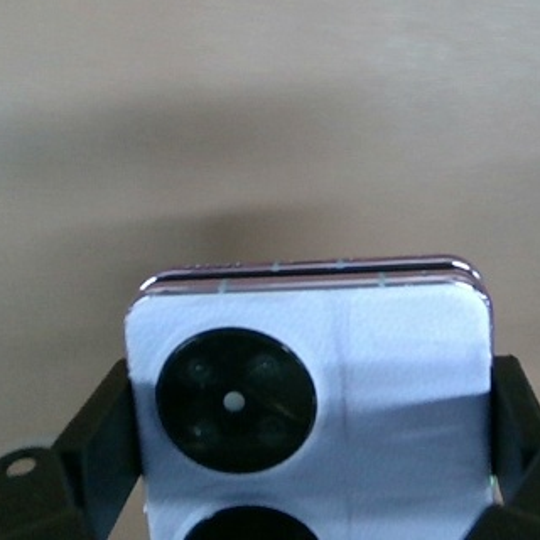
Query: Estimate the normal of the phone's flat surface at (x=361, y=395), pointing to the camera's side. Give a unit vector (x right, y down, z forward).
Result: [-0.07, 0.32, -0.94]
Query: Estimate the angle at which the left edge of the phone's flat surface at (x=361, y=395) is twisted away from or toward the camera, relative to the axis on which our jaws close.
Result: 3 deg toward.
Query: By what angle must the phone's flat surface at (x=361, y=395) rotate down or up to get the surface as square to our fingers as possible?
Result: Turn it 1 deg up.
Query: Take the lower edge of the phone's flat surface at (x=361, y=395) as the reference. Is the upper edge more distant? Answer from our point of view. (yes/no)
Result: No.
